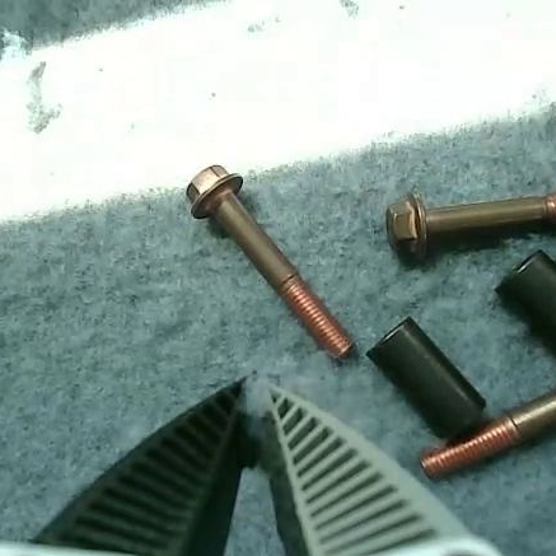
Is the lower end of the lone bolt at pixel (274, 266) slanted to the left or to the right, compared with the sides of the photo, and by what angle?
Right by 39 deg
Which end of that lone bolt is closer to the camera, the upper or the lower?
Lower
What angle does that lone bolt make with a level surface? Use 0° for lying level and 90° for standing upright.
4 deg
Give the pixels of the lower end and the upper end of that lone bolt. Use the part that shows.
(348, 356) and (198, 174)
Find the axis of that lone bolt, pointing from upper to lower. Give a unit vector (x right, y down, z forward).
(0.63, 0.76, -0.16)
